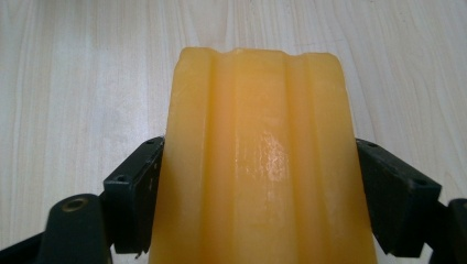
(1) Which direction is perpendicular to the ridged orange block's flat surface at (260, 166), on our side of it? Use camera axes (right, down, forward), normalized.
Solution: x=0.00, y=-0.28, z=-0.96
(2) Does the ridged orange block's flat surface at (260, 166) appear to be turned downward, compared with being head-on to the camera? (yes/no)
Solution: No.
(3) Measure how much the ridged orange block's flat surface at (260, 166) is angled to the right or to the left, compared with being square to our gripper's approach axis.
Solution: Left by 1°.
